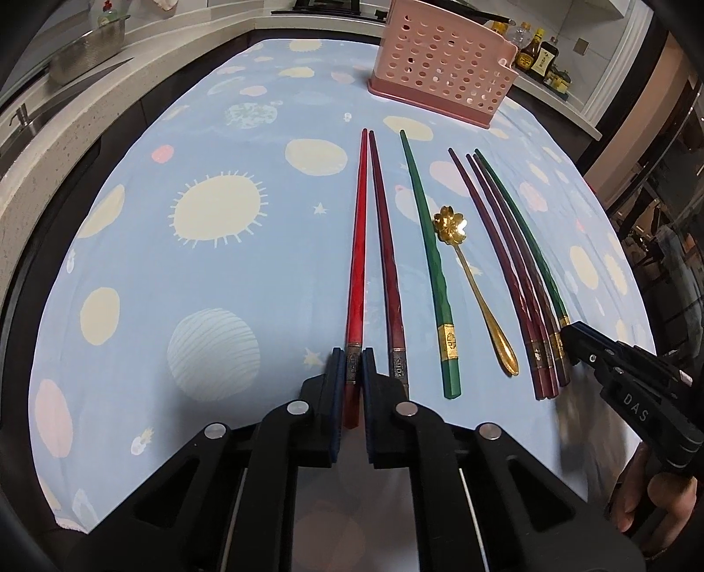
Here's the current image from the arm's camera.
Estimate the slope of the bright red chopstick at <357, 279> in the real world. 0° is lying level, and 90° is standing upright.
1 degree
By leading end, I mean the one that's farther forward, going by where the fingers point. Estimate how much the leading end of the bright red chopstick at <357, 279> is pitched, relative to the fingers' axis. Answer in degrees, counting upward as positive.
46
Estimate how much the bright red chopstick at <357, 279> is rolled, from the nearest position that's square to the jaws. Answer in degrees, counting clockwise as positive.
4
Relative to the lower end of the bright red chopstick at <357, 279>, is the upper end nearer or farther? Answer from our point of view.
Farther
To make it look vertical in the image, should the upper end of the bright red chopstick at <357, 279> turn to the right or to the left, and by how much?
Turn it 3 degrees to the left
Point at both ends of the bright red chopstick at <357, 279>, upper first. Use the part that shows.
<364, 129> and <349, 429>
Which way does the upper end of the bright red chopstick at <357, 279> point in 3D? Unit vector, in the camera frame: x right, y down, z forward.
[0.05, -0.87, 0.48]
